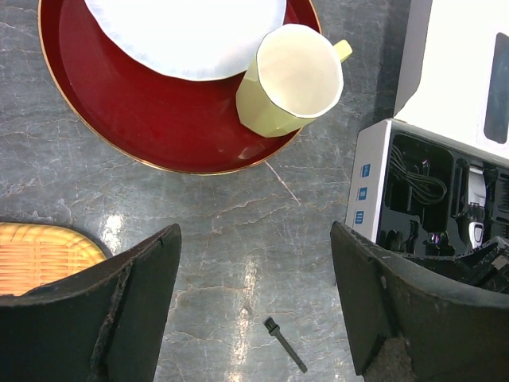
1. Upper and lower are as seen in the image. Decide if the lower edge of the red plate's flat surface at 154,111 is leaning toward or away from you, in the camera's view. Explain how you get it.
Normal (right, down, forward): [0.28, -0.09, -0.96]
Result: toward me
